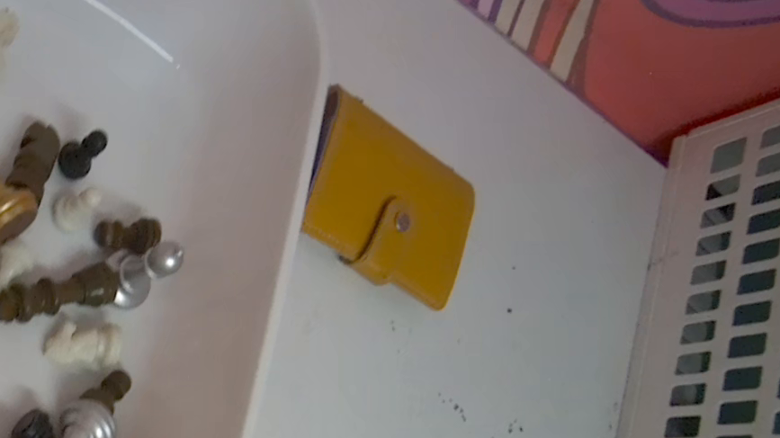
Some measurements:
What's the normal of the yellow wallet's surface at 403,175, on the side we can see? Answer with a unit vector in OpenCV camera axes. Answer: x=0.77, y=-0.24, z=-0.59
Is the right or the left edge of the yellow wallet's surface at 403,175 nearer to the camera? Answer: left
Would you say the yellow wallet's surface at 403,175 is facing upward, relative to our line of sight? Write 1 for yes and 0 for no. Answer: 1
